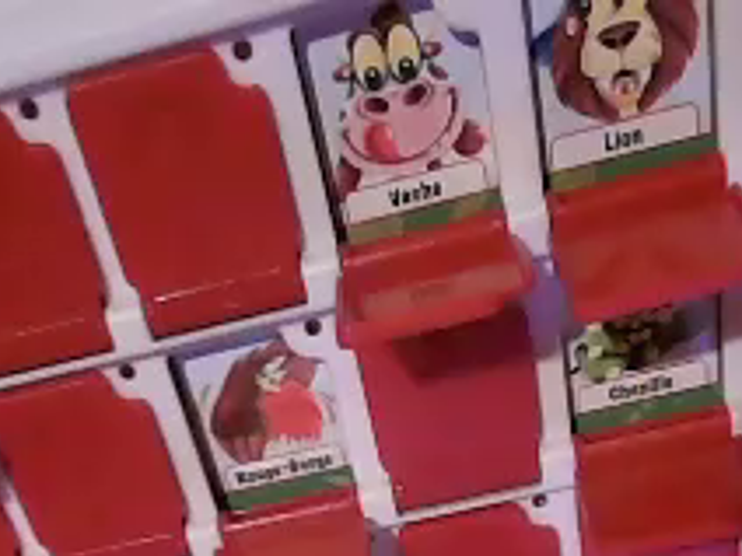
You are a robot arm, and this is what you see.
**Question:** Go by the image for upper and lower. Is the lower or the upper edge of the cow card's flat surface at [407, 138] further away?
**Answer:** lower

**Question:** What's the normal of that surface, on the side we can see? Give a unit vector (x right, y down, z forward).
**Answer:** (0.01, 0.35, -0.94)

